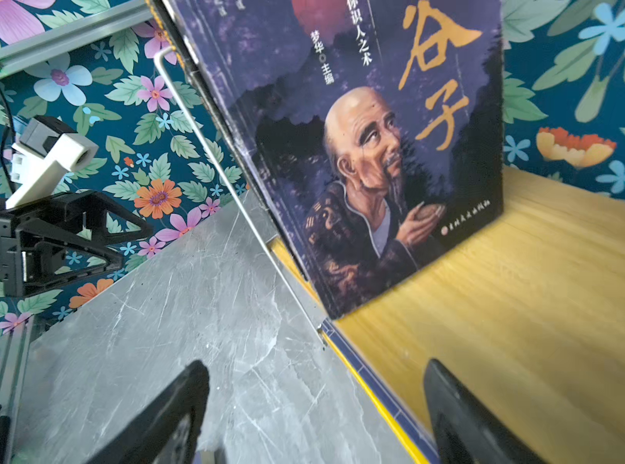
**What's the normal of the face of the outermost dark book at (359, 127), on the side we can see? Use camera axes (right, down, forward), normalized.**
(0.29, 0.36, -0.89)

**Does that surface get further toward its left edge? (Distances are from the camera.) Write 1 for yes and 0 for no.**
0

